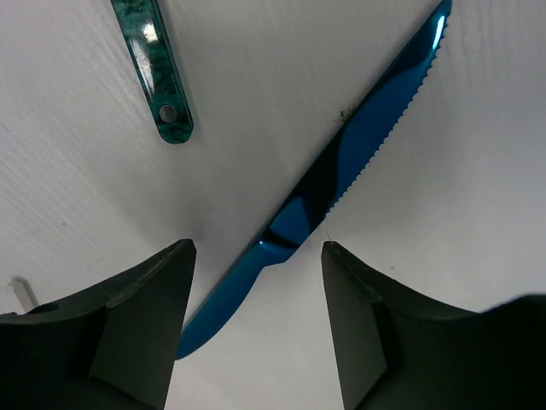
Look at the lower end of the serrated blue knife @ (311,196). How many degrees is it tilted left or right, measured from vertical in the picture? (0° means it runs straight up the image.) Left by 39 degrees
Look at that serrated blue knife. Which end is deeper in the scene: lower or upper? Lower
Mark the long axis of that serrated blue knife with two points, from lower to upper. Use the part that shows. (177,358) and (464,10)
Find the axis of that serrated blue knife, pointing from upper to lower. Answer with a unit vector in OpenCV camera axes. x=-0.54, y=0.71, z=0.44
